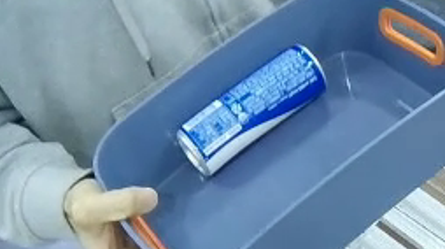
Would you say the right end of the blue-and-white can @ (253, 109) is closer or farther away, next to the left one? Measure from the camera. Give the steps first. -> Ends: right (319, 65); left (188, 156)
Axis, left to right (right, down, forward): x=0.80, y=-0.56, z=0.23
Result: Farther away.
